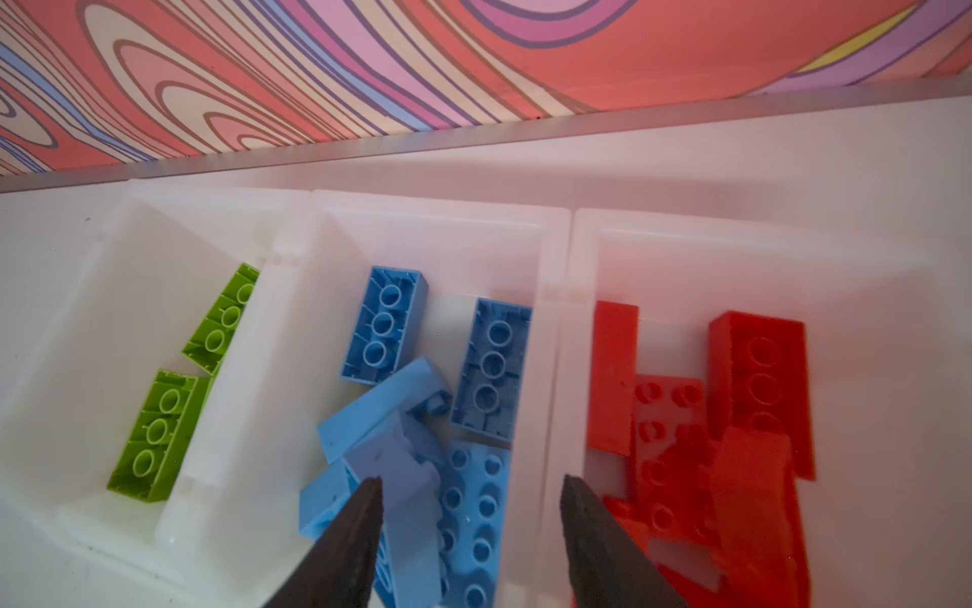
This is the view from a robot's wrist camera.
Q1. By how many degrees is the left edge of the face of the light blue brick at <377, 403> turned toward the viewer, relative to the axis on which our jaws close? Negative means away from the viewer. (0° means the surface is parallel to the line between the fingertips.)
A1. -10

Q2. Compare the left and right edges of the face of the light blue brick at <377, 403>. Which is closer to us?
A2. the right edge

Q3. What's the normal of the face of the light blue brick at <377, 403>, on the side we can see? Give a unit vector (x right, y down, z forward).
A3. x=-0.11, y=-0.36, z=-0.92

